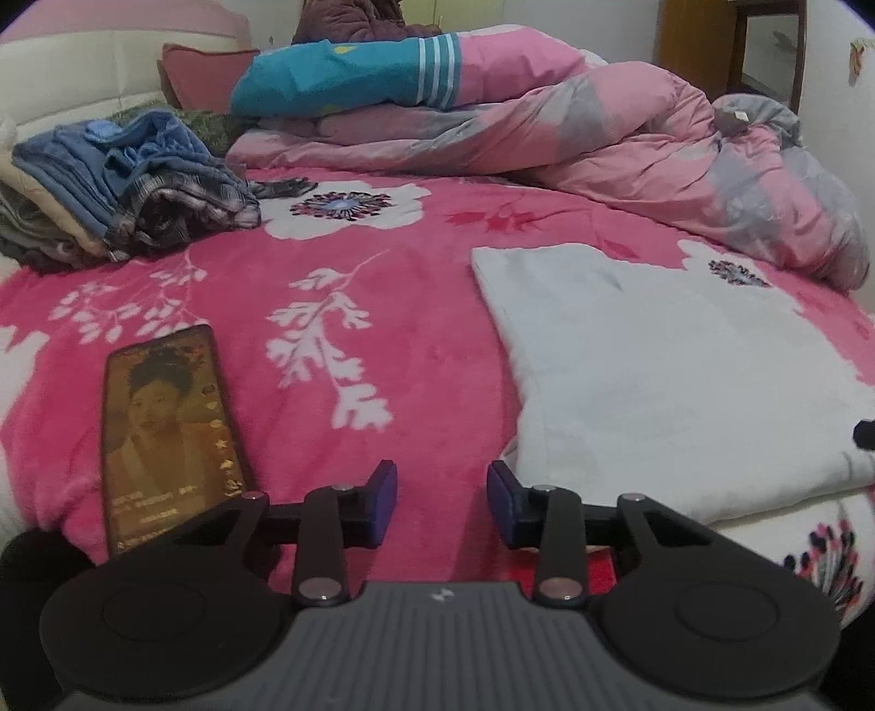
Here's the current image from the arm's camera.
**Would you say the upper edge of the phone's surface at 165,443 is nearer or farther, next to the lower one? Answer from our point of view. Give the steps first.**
Normal (right, down, forward): [0.14, -0.77, -0.62]
Result: farther

